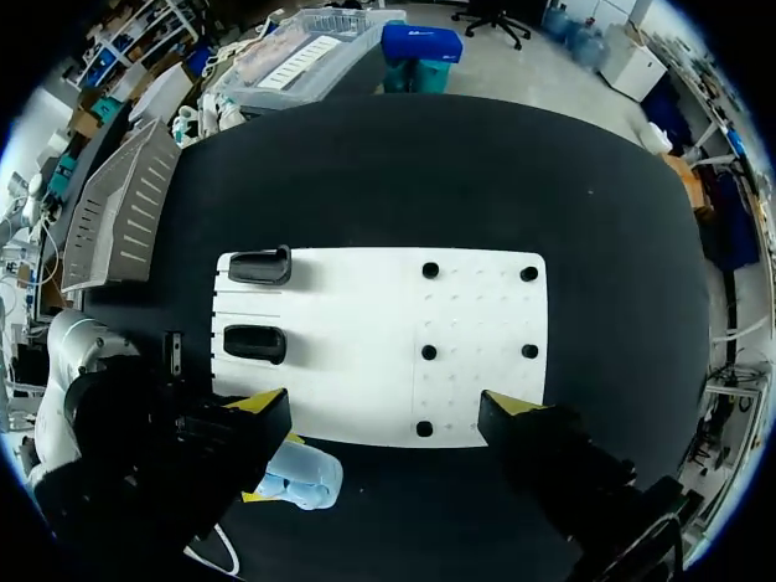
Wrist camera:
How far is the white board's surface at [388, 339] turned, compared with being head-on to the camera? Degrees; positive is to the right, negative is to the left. -5
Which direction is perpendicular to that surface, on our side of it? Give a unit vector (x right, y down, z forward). [-0.09, -0.14, -0.99]
